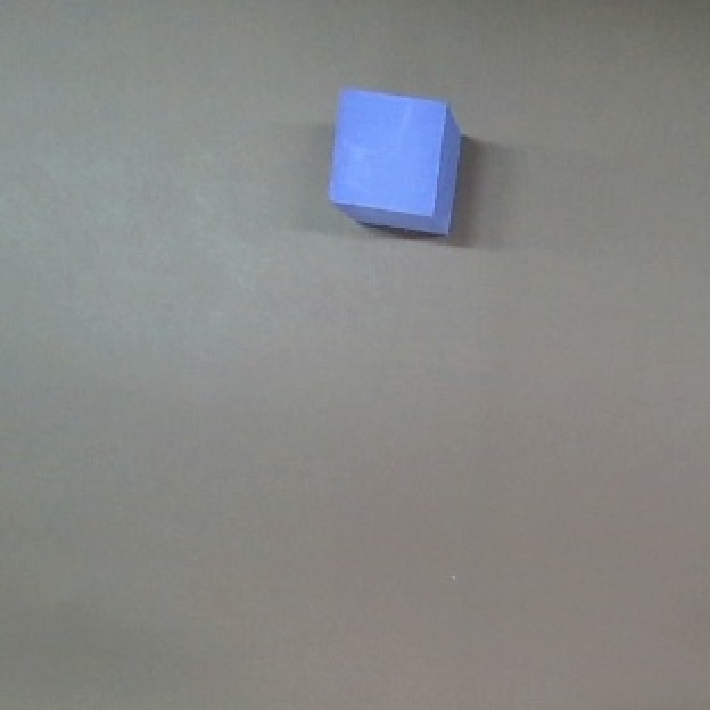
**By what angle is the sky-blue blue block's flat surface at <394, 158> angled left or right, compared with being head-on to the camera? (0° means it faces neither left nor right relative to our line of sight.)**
Left by 9 degrees.

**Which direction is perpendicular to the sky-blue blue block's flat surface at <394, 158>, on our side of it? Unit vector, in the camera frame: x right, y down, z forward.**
x=-0.19, y=0.03, z=-0.98

